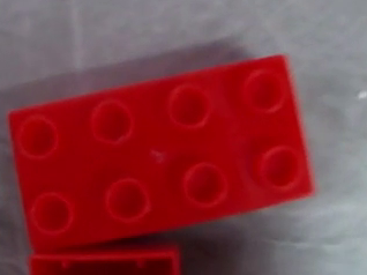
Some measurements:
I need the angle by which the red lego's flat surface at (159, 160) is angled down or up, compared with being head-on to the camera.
up by 1°

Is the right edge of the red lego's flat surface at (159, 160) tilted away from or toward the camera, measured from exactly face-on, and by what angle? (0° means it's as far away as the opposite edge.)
0°

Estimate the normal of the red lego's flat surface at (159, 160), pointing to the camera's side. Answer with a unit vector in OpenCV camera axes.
(0.05, -0.06, -1.00)

